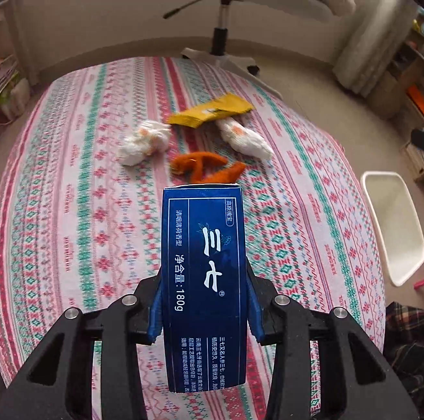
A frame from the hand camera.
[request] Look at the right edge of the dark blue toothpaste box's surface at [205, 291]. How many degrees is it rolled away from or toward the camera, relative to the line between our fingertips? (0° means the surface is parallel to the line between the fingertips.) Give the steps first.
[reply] Normal (right, down, forward): (0.04, -0.24, -0.97)
Line between the fingertips: (1.00, 0.01, 0.04)
Result: 0°
